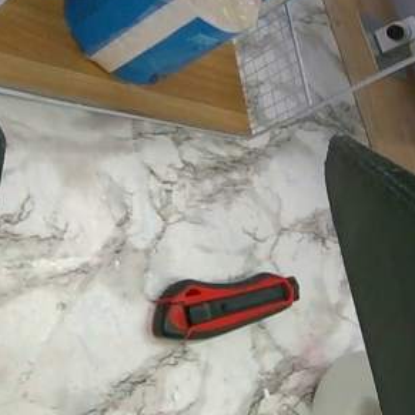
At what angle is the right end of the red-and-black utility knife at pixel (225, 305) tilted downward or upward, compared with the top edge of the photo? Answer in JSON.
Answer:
{"direction": "up", "degrees": 12}
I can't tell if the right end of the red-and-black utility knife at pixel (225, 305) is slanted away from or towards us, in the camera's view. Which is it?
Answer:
Away
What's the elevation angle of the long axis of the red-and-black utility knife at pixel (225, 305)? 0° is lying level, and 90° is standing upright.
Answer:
0°
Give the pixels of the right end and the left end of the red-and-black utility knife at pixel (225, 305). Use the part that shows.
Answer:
(298, 289) and (151, 321)
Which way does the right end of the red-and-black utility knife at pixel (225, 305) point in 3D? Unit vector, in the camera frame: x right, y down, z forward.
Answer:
[0.68, -0.03, 0.73]
